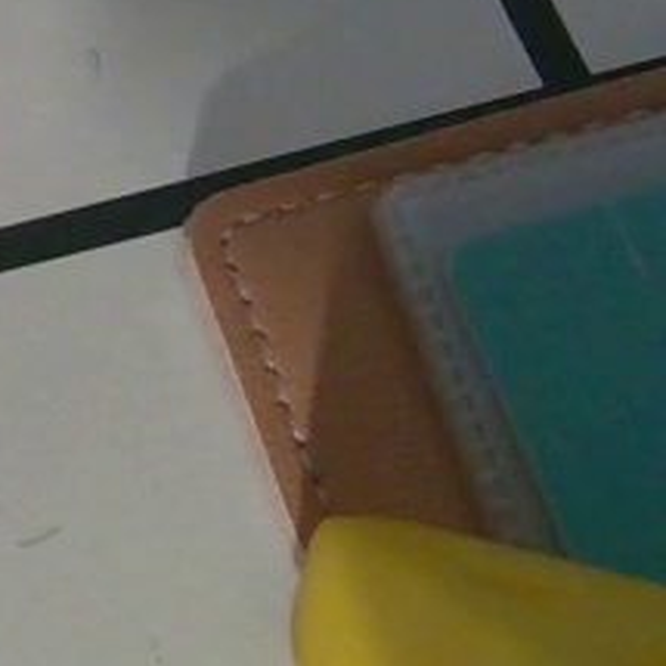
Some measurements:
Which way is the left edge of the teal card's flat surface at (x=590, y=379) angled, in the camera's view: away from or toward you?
Toward.
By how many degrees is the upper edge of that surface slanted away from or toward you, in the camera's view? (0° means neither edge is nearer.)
Away by 9 degrees.
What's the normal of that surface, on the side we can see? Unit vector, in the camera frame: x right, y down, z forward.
(0.15, -0.17, -0.97)
